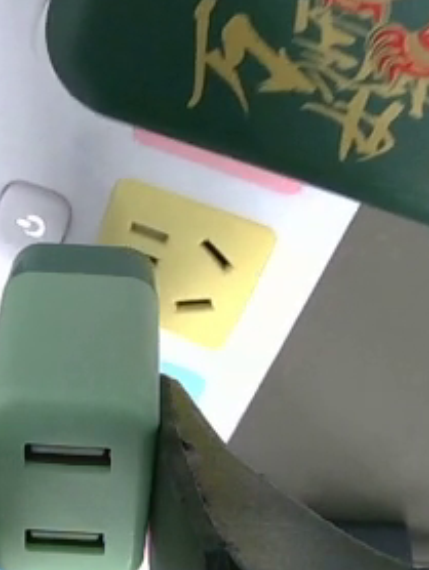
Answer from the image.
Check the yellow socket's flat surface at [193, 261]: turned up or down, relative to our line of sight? down
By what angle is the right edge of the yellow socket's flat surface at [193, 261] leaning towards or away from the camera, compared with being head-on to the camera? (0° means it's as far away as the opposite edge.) towards the camera by 7 degrees
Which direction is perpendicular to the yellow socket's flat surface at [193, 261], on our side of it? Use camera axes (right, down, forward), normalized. (-0.09, 0.57, -0.81)
